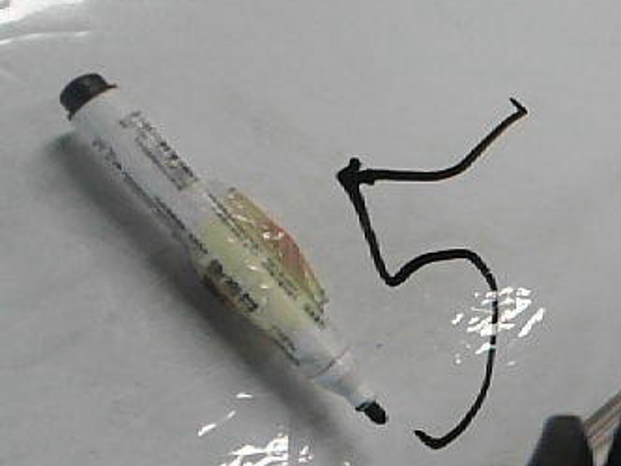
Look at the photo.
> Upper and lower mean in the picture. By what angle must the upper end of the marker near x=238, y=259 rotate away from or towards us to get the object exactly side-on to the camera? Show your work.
Ends: upper x=74, y=79; lower x=384, y=421
Axis, lower to upper (right, down, forward): [-0.64, -0.77, -0.04]
Result: Turn it away from us by 1°.
